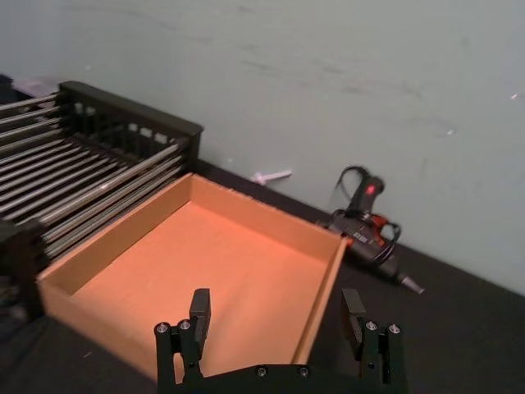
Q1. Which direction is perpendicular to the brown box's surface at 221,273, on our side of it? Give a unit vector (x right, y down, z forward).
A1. (0.20, -0.82, -0.54)

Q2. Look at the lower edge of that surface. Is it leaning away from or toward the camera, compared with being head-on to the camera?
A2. Toward the camera.

